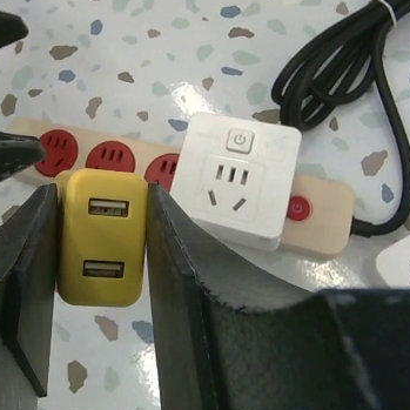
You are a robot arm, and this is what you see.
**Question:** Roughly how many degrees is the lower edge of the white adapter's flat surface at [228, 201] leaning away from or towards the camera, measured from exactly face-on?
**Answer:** 11° towards the camera

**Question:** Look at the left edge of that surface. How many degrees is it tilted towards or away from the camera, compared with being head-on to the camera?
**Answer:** 4° away from the camera

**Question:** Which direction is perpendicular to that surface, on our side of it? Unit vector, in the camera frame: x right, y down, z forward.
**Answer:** x=-0.11, y=-0.18, z=-0.98

